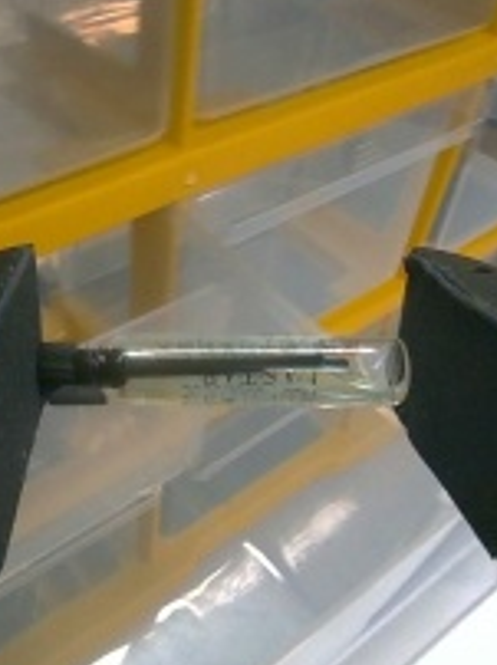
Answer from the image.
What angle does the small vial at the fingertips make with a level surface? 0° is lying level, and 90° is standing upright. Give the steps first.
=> Ends: right (406, 377); left (44, 366)
Axis, left to right (right, down, forward): [1.00, 0.03, 0.05]
Up: [0.15, -0.71, -0.69]
Result: 5°
